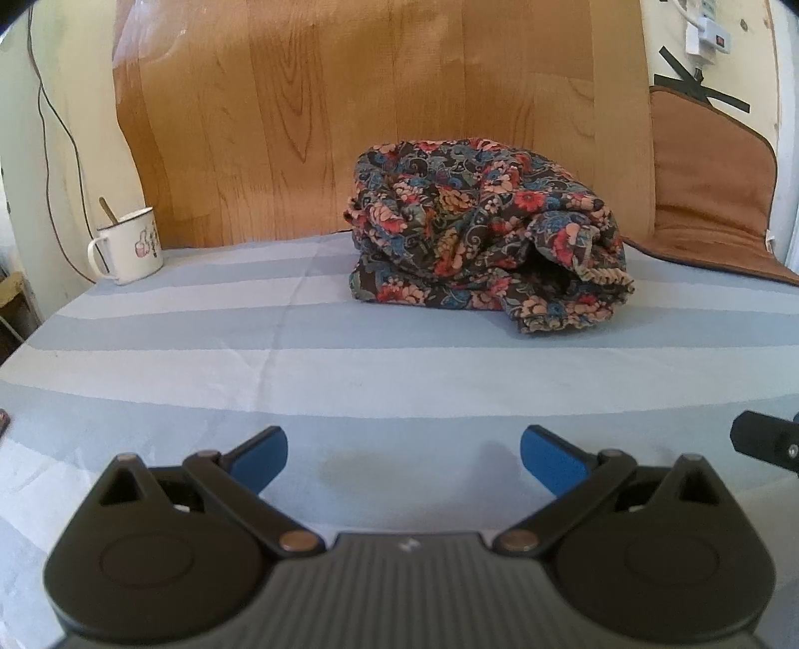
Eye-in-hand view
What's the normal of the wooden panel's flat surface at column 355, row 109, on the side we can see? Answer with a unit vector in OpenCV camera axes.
[-0.02, 0.57, -0.82]
